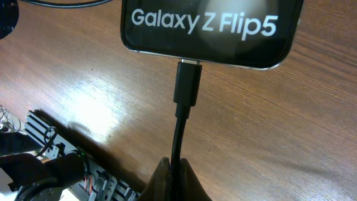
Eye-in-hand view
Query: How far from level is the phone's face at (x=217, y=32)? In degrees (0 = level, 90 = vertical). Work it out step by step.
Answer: Normal (right, down, forward): x=-0.33, y=0.17, z=-0.93
Up: x=-0.34, y=0.06, z=-0.94
Result: 6°.
